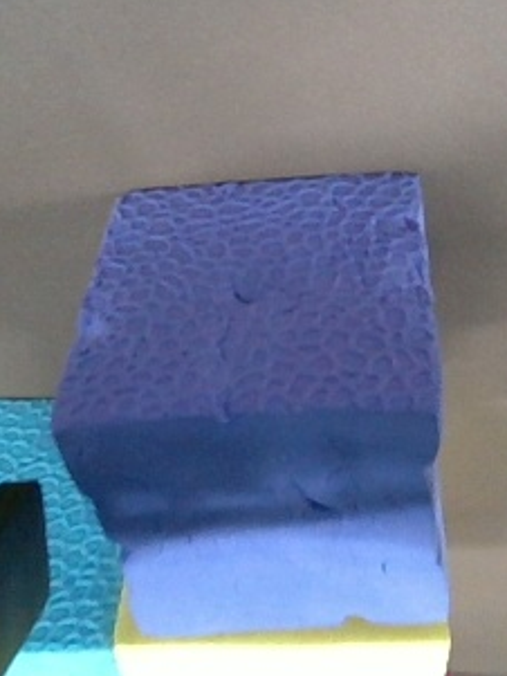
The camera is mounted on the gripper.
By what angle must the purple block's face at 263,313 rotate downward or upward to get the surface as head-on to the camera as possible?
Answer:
Turn it down by 46 deg
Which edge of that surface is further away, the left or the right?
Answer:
Left
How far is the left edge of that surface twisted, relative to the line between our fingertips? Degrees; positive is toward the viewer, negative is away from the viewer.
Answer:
-2
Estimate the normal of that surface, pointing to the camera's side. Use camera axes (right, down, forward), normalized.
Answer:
[-0.13, -0.70, -0.70]
